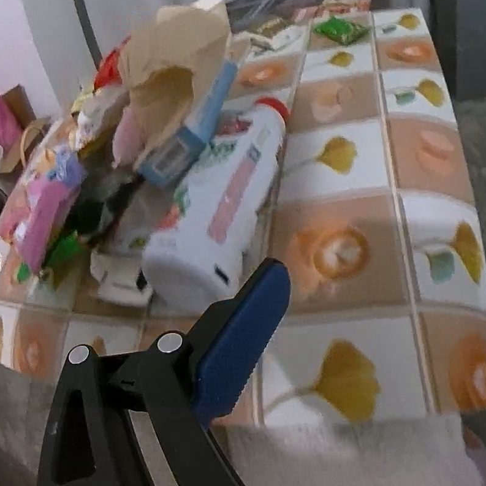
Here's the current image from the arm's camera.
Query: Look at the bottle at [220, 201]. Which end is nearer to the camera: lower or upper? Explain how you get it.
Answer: Ends: upper [276, 99]; lower [176, 308]
Axis, lower to upper (right, down, forward): [0.31, -0.77, 0.56]
Result: the lower end
